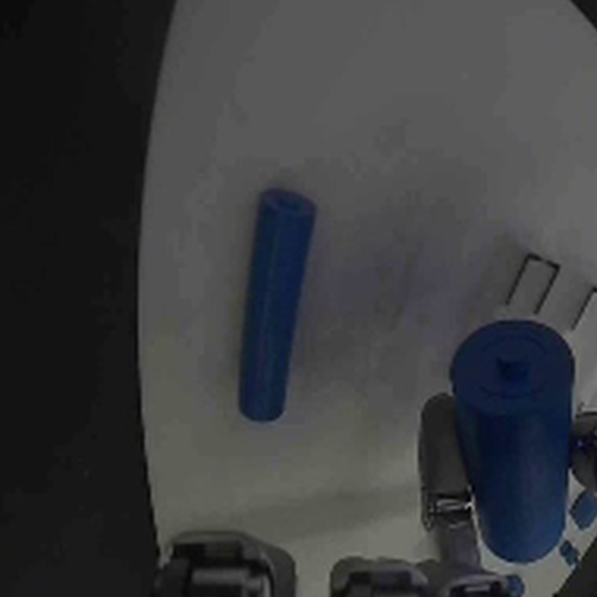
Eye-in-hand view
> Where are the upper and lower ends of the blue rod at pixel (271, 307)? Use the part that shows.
(293, 191) and (257, 422)
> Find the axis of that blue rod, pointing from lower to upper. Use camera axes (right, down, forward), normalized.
x=0.19, y=-0.89, z=-0.42
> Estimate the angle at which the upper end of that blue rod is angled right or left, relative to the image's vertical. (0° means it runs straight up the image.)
9 degrees right.
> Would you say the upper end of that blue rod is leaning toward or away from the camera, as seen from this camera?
Toward.
